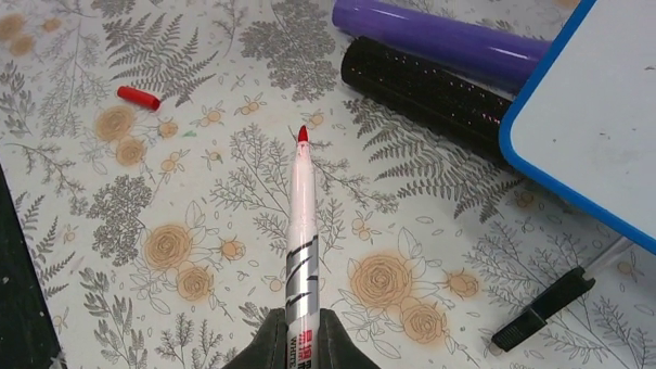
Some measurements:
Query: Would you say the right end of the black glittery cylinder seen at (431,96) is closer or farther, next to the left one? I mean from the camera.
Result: closer
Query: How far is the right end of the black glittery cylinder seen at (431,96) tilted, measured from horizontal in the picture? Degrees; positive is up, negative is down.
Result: -28
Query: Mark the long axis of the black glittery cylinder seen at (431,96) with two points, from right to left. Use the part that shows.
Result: (518,142) and (346,52)
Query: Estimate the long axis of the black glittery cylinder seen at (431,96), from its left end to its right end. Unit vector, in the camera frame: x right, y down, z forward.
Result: [0.77, 0.50, -0.40]
